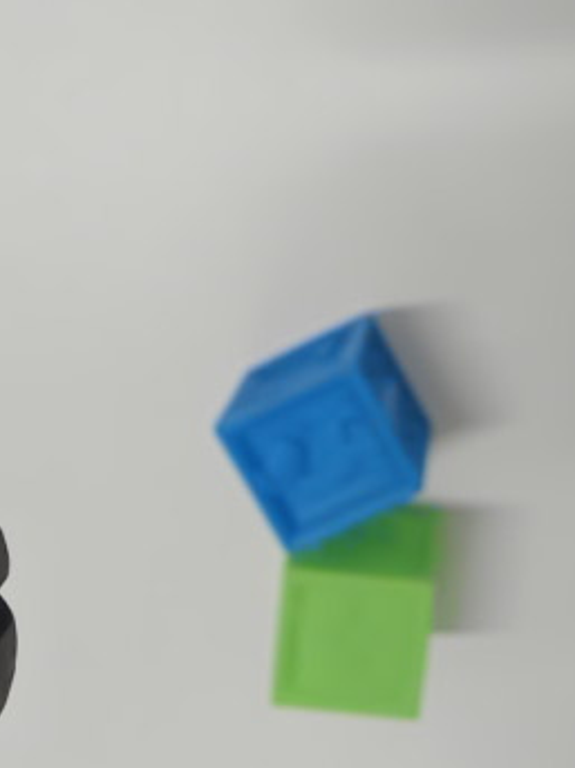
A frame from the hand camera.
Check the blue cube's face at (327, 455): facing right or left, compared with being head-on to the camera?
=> Left.
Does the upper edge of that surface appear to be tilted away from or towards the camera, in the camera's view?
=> Towards.
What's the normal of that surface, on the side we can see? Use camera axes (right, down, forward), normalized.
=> x=-0.19, y=0.37, z=-0.91
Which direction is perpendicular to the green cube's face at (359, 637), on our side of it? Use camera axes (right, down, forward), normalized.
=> x=-0.17, y=0.34, z=-0.92
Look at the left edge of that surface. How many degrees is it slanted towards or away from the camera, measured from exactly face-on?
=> Away by 7 degrees.
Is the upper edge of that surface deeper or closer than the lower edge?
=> Closer.
